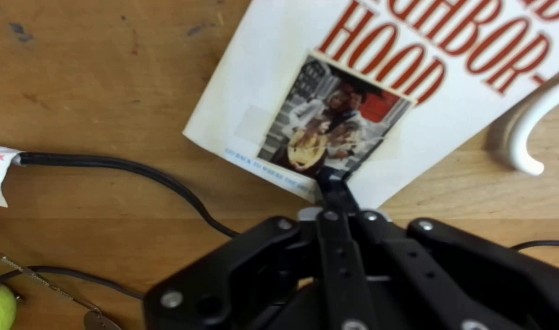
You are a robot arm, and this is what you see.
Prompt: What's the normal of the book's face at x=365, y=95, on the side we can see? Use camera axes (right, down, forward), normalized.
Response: x=-0.06, y=0.55, z=-0.83

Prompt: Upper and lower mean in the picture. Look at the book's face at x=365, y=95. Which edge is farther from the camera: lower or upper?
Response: lower

